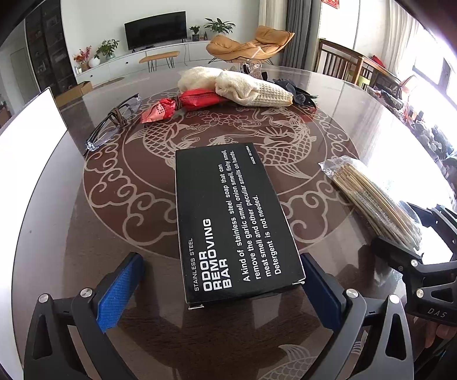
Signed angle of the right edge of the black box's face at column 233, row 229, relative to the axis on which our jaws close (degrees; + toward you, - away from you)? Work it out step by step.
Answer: Normal (right, down, forward): (0.06, -0.61, -0.79)
Line between the fingertips: (1.00, 0.01, 0.07)
Result: 0
